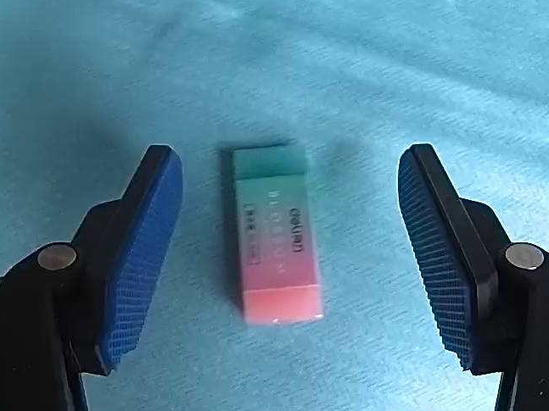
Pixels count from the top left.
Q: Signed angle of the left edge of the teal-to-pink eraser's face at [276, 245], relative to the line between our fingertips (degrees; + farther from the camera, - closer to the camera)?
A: 3
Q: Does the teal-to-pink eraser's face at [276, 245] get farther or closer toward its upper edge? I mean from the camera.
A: Farther
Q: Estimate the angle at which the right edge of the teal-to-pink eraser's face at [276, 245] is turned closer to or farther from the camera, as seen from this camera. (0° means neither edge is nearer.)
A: 4° closer to the camera
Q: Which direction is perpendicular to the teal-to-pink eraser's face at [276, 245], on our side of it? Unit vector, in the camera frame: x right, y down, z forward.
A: x=-0.07, y=-0.23, z=-0.97
